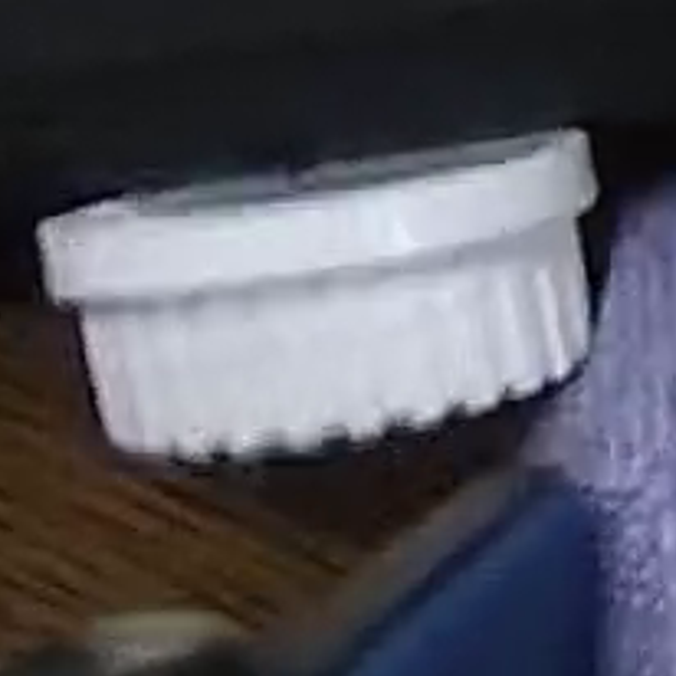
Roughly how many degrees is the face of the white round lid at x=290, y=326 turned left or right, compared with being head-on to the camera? Left by 22°.
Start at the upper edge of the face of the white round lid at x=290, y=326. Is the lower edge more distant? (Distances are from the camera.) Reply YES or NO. NO
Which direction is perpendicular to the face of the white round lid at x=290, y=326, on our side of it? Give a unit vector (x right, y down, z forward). (-0.34, -0.24, -0.91)
